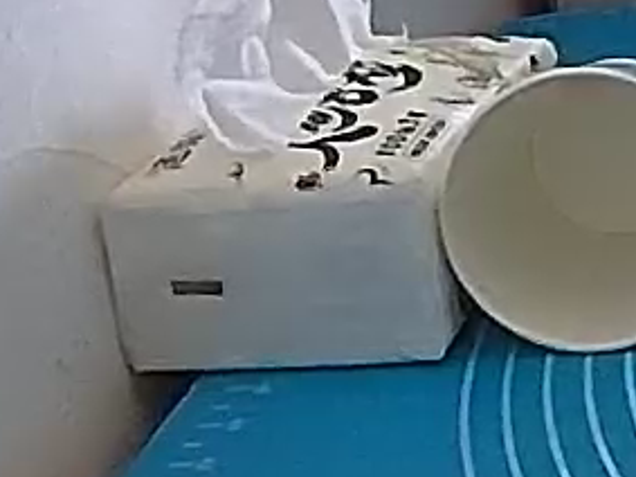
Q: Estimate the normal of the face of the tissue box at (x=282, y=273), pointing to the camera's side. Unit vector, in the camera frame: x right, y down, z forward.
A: x=-0.32, y=0.36, z=-0.88
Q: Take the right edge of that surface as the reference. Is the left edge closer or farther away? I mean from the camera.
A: farther away
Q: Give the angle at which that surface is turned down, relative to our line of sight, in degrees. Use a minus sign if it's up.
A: 24
